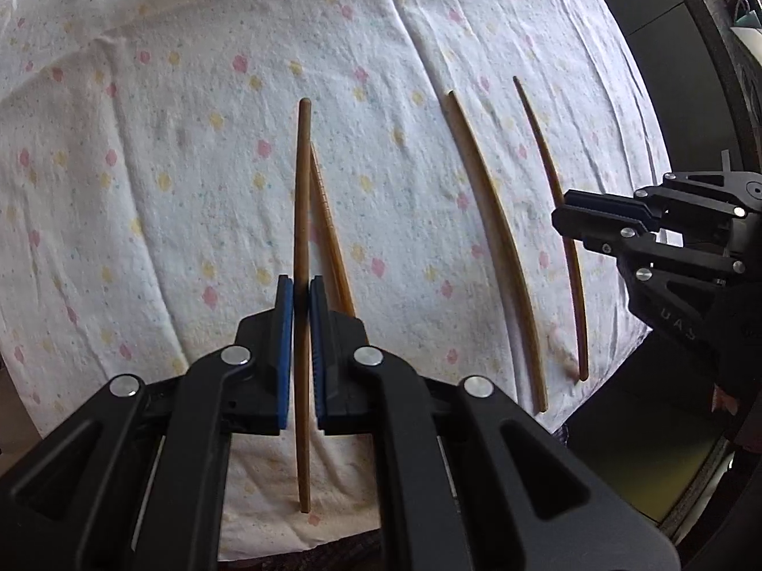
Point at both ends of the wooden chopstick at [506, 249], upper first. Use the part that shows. [443, 94] and [542, 412]
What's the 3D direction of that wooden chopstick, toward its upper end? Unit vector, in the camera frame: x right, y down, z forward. [-0.36, -0.90, -0.24]
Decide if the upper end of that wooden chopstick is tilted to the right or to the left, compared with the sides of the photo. To the left
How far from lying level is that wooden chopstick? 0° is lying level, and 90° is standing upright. 0 degrees
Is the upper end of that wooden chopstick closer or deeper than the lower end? Closer
